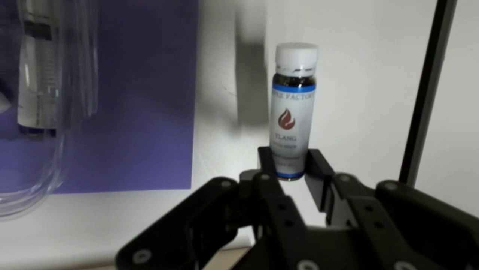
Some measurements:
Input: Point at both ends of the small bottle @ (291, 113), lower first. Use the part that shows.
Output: (286, 180) and (297, 42)
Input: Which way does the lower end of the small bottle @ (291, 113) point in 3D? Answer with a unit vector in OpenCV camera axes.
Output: [0.00, 0.92, 0.39]
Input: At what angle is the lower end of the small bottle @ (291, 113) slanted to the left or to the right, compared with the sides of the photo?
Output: to the left by 5°
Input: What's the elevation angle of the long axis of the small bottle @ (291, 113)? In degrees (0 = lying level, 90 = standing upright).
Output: 8°
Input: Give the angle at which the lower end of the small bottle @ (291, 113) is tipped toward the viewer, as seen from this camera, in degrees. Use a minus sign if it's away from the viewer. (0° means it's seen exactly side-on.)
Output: -19
